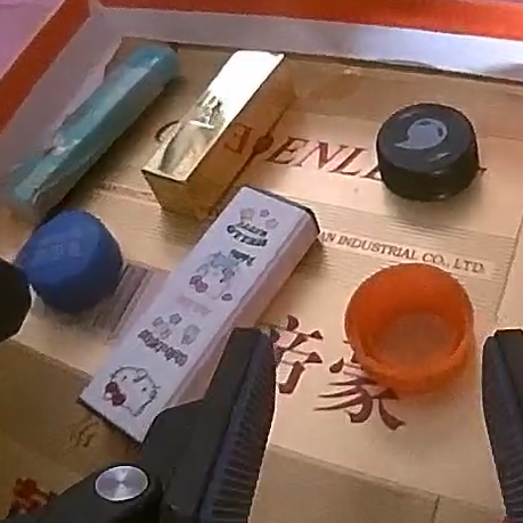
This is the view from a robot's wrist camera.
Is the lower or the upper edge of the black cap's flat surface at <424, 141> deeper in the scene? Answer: the upper edge
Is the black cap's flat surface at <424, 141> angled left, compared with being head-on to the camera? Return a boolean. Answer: true
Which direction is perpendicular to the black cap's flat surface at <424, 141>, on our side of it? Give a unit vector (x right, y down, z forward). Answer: x=-0.30, y=-0.51, z=-0.80
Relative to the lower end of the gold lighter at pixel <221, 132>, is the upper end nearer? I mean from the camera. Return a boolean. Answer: false
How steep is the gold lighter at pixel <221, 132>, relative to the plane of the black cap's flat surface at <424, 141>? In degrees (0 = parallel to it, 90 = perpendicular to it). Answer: 2°
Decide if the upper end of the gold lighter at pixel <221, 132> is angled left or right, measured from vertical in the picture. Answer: right
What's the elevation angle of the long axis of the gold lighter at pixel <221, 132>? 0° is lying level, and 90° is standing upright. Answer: 0°
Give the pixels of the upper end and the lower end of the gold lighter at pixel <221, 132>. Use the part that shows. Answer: <278, 54> and <166, 211>
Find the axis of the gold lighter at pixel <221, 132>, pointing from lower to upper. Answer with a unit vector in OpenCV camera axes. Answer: x=0.48, y=-0.80, z=0.37
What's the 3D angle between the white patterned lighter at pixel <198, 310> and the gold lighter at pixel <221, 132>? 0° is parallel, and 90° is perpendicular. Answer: 8°
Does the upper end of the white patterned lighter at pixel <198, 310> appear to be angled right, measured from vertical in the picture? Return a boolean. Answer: true
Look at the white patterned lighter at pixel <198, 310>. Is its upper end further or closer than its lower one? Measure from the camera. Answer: further
